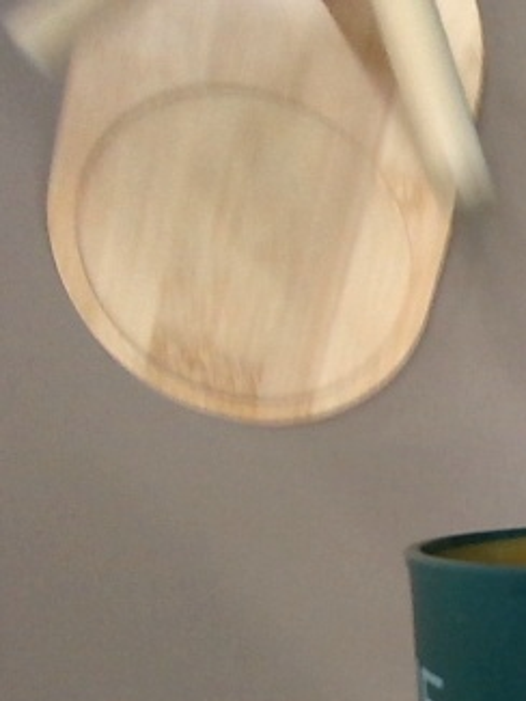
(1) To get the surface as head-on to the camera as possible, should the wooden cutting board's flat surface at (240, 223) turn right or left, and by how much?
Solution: turn it right by 7°
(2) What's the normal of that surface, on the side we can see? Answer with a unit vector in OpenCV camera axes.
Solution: [-0.11, 0.18, -0.98]
